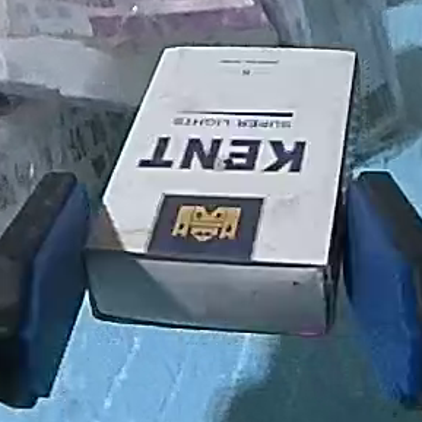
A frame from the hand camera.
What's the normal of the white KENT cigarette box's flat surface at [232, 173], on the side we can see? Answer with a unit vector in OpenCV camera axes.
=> x=-0.09, y=-0.73, z=-0.68
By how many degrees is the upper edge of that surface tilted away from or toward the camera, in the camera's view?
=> Away by 49 degrees.
